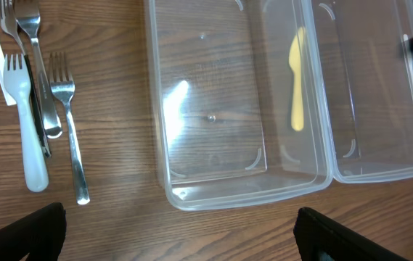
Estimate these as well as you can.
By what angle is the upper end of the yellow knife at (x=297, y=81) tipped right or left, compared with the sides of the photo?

1 deg left

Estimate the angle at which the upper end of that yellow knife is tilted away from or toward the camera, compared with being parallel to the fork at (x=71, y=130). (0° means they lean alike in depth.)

7 deg toward

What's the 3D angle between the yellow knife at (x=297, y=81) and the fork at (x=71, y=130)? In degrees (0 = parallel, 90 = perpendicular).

12 deg

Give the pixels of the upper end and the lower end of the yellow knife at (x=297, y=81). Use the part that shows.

(x=295, y=28) and (x=297, y=130)

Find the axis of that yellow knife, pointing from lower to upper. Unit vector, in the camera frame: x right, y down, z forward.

x=-0.07, y=-0.99, z=-0.15

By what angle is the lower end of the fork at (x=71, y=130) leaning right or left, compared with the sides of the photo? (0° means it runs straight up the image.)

10 deg right

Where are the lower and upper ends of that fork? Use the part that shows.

(x=84, y=204) and (x=57, y=53)

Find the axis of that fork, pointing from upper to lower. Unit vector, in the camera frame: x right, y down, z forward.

x=0.20, y=0.98, z=-0.02

